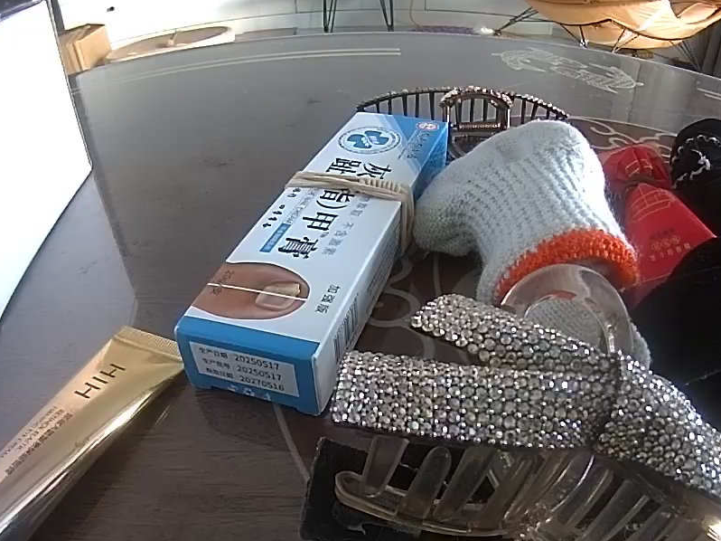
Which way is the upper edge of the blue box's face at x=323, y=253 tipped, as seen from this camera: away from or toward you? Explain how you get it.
Normal (right, down, forward): [-0.01, -0.77, -0.64]
Result: away

